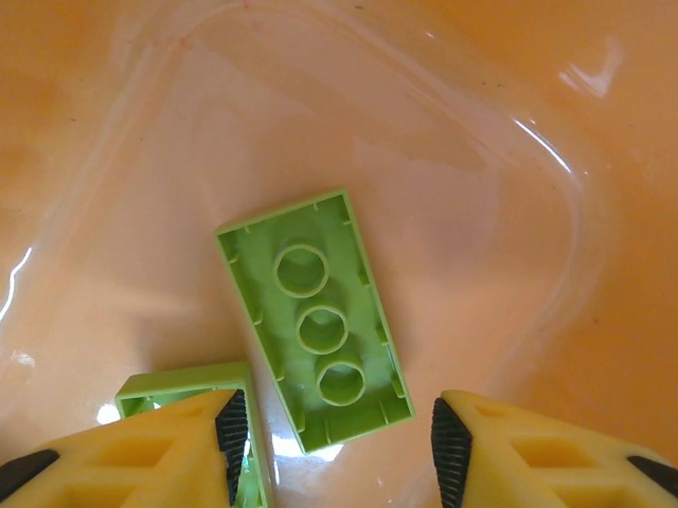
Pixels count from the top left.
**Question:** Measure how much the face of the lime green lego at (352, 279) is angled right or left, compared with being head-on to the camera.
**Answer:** 9 degrees right

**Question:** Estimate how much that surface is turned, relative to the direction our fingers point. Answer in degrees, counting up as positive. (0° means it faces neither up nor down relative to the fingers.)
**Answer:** 11

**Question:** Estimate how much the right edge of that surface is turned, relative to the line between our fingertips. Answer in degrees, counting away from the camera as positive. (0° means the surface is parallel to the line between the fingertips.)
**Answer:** 7

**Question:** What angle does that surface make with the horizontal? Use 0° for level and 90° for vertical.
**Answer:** 1 degree

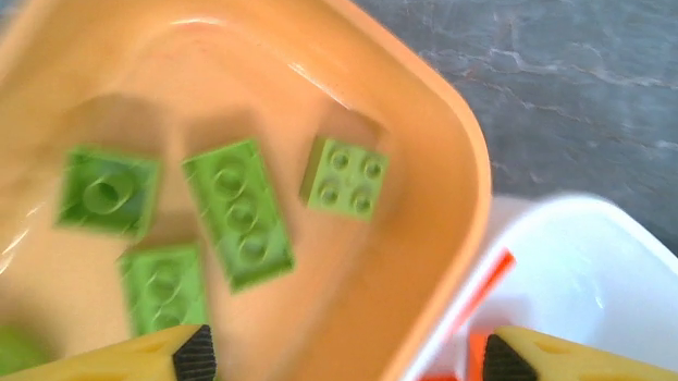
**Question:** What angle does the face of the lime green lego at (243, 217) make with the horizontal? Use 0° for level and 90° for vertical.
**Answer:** 3 degrees

